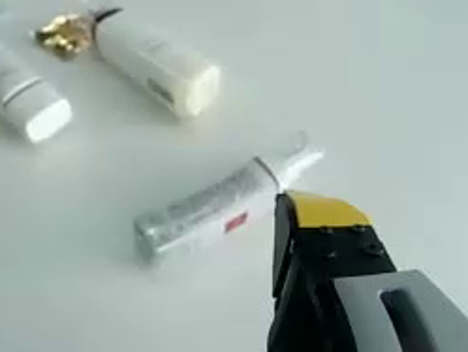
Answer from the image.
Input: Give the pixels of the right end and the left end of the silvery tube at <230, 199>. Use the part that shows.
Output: <317, 142> and <138, 247>
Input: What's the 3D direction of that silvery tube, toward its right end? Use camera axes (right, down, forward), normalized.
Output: [0.80, -0.44, 0.42]
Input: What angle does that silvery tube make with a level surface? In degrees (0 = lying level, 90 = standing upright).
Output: 1 degree
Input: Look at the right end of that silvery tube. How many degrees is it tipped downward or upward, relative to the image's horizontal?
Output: up by 31 degrees
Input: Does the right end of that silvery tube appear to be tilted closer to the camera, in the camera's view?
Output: no
